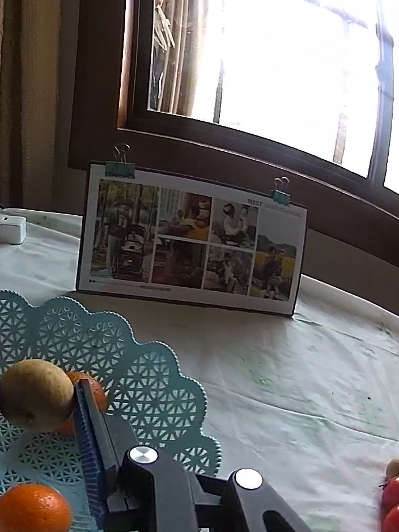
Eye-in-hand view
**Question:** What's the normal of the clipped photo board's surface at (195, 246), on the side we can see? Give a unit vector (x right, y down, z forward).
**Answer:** [0.37, 0.12, -0.92]

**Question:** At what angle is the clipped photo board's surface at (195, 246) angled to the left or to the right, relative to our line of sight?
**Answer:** 21° to the right

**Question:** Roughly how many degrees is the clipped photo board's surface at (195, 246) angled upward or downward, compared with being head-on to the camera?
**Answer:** 4° downward

